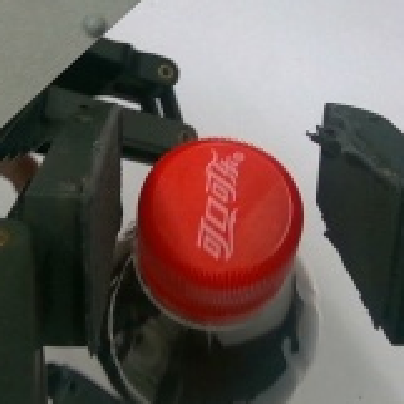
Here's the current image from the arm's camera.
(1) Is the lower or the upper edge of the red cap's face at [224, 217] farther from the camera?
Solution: The upper edge
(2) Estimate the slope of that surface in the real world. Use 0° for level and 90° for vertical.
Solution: 7°
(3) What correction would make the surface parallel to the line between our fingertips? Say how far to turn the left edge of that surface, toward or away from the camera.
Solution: Turn it away from the camera by 3°
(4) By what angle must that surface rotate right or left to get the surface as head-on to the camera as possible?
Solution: Turn it left by 8°
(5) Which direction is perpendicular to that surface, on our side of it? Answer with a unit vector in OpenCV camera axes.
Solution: x=0.10, y=-0.35, z=-0.93
